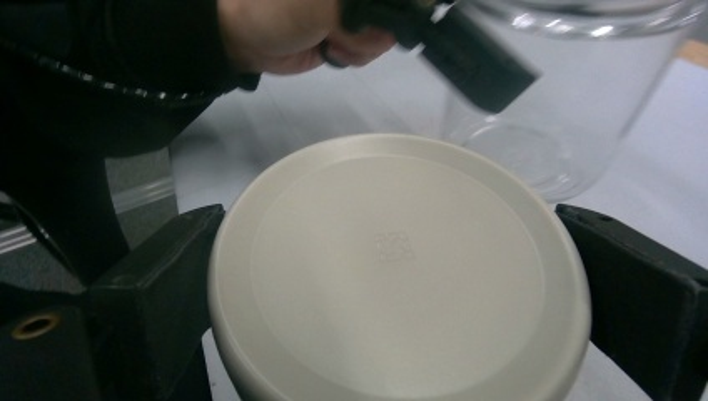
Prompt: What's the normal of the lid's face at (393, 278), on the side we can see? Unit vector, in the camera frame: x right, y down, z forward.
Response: (0.02, -0.63, -0.78)

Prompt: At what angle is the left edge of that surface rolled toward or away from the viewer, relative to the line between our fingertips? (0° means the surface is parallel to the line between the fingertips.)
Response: 1 deg toward.

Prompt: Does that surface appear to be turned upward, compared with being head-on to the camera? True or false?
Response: True.

